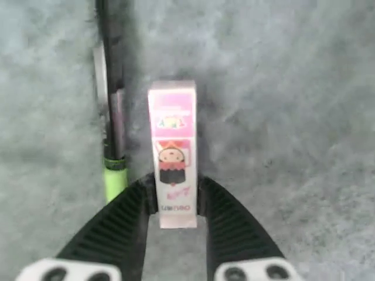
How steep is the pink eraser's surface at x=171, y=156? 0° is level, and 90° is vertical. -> 6°
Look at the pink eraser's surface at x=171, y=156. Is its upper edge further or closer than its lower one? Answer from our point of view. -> Closer
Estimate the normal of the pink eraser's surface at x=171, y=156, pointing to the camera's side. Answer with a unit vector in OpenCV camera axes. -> (-0.05, 0.53, -0.85)
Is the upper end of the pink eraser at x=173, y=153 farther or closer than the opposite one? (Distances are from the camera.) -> Closer
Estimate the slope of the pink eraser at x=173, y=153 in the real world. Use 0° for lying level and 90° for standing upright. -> 6°
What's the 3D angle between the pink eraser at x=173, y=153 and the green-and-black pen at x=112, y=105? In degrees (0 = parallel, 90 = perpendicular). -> 9°
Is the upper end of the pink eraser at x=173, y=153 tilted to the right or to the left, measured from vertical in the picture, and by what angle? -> Left by 4°
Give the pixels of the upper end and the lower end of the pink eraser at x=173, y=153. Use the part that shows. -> x=169, y=80 and x=178, y=229
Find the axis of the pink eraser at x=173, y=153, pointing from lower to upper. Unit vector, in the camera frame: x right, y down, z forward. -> (-0.02, -0.85, -0.53)
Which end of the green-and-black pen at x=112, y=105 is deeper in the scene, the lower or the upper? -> Lower
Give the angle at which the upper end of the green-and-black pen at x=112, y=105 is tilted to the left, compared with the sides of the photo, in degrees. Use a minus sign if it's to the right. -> 3
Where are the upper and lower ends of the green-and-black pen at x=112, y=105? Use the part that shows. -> x=106, y=0 and x=116, y=201
